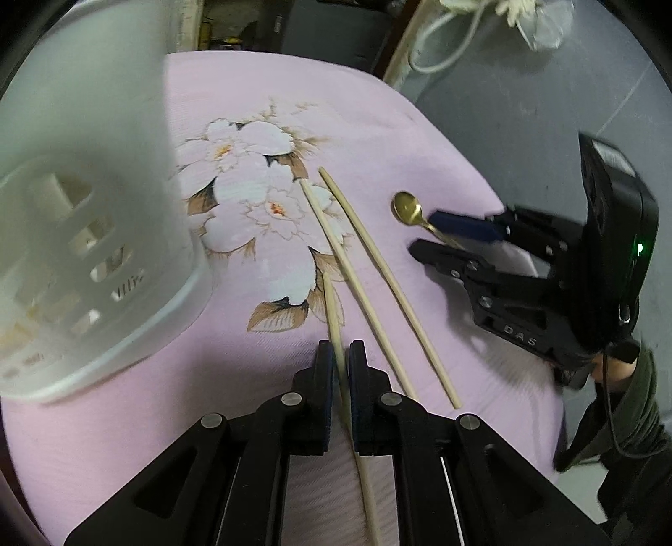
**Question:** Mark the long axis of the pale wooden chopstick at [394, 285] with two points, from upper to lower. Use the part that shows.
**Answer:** [320, 167] and [458, 408]

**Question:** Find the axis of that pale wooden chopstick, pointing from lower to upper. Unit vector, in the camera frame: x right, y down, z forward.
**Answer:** (-0.44, -0.83, 0.34)

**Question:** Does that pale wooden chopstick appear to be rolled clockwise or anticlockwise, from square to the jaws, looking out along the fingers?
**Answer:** Anticlockwise.

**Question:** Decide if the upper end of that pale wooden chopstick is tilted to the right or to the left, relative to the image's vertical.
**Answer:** Left.

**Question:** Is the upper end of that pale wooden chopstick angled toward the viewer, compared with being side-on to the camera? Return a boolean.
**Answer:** False

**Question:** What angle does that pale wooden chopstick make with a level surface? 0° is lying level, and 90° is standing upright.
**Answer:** 2 degrees.

